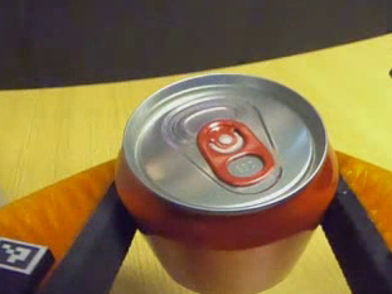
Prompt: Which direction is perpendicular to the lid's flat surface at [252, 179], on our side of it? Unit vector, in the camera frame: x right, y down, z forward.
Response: x=-0.07, y=-0.39, z=-0.92

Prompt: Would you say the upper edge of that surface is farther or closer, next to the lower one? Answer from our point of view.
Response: farther

